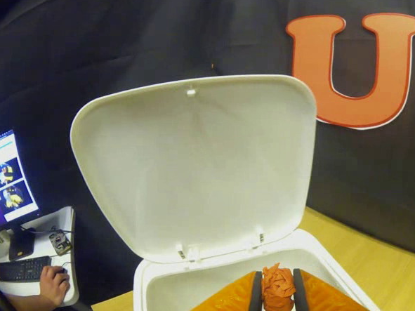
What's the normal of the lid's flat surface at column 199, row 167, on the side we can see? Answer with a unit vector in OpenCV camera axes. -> x=0.13, y=0.39, z=-0.91
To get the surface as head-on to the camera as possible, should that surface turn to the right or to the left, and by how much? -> turn it left by 6 degrees
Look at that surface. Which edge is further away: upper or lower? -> lower
